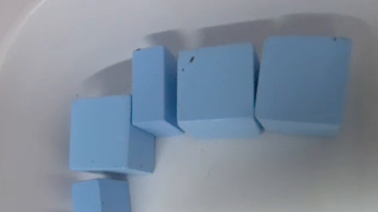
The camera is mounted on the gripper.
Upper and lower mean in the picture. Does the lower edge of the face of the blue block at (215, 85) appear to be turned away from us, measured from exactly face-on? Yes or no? no
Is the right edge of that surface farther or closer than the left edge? closer
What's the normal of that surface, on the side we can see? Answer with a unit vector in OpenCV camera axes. [-0.27, -0.20, -0.94]
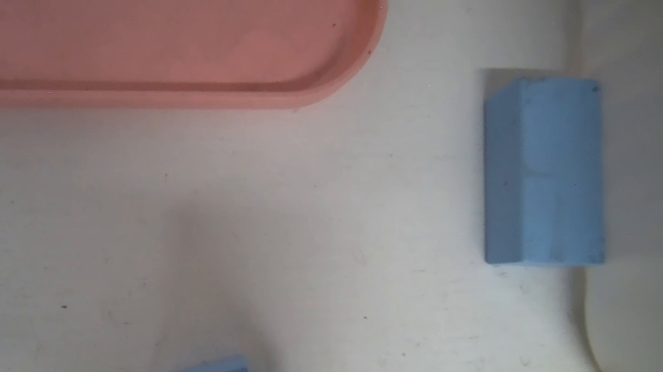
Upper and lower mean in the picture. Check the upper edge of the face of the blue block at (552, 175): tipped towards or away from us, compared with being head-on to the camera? away
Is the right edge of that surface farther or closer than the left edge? farther
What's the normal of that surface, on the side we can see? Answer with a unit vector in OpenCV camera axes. [0.32, -0.27, -0.91]
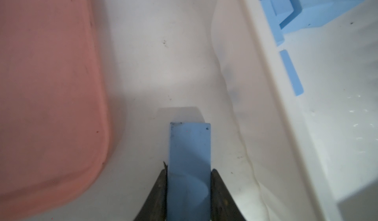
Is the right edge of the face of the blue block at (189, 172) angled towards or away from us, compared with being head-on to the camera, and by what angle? away by 3°
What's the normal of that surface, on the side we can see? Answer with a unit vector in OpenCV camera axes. [0.05, -0.13, -0.99]
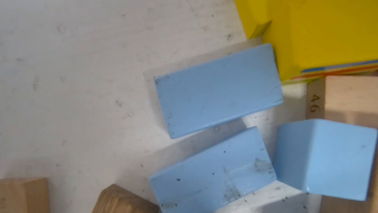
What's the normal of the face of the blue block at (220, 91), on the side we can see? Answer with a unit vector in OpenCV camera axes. [0.01, -0.15, -0.99]
